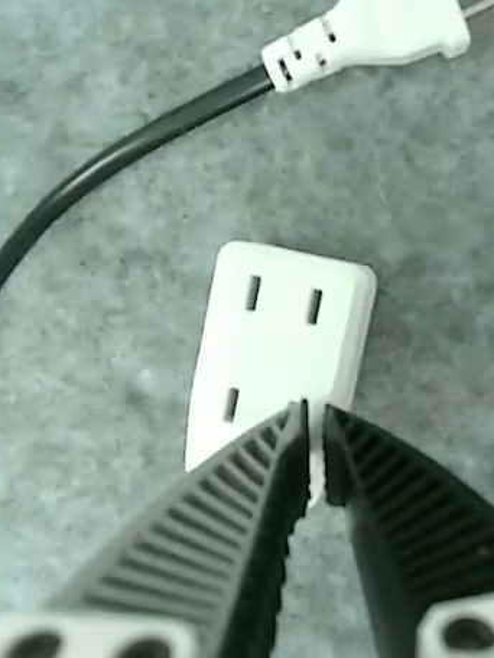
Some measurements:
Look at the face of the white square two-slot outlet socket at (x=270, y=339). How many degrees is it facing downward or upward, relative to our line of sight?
3 degrees downward
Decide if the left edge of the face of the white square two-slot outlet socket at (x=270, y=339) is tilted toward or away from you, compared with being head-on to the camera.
away from me
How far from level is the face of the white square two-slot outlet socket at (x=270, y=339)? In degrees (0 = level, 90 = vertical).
6 degrees
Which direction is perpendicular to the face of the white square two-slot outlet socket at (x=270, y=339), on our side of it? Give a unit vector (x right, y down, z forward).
[-0.36, 0.04, -0.93]
